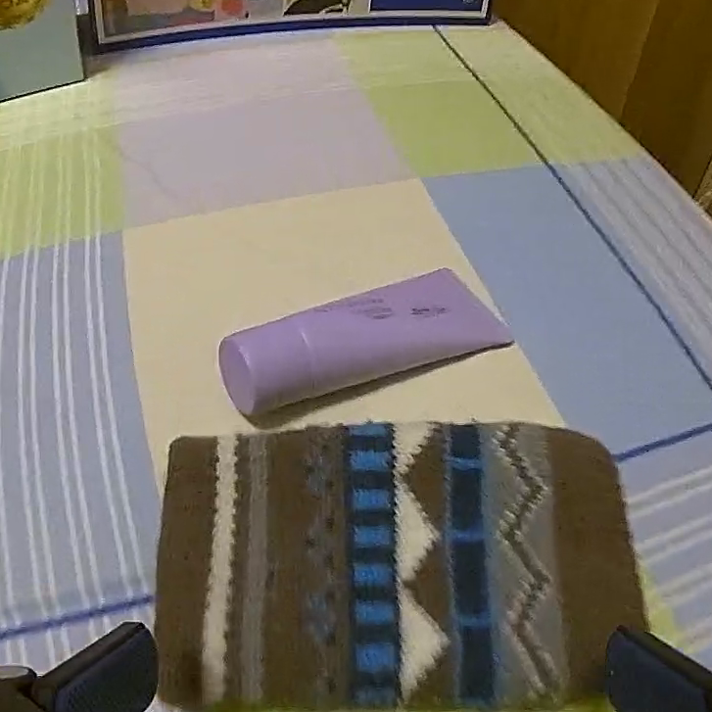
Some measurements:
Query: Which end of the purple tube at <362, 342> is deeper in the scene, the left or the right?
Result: right
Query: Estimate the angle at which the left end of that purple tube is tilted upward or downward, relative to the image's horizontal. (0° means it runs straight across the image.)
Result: 18° down
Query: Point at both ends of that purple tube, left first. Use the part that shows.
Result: <224, 388> and <502, 298>
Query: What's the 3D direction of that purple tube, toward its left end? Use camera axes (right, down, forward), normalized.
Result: (-0.79, 0.27, -0.56)
